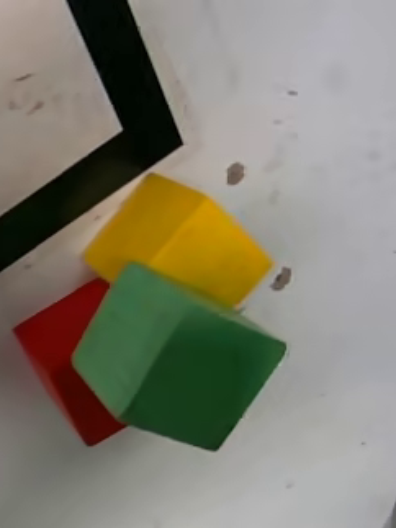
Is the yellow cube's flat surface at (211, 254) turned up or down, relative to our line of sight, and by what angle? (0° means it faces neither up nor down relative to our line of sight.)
Down by 15°.
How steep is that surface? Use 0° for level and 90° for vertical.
5°.
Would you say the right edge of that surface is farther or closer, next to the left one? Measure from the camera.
Farther.
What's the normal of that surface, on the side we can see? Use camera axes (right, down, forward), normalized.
[0.55, 0.23, -0.80]
